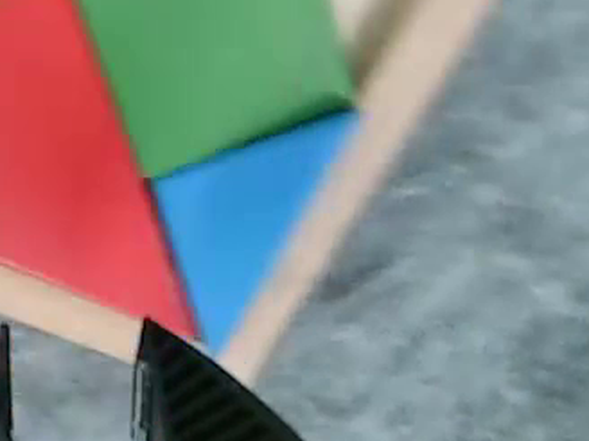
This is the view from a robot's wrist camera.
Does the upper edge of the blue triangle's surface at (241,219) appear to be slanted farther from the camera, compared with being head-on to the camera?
no

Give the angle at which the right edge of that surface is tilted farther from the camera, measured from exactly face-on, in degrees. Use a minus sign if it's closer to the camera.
12

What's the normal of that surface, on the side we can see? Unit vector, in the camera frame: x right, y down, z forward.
(0.24, 0.43, -0.87)

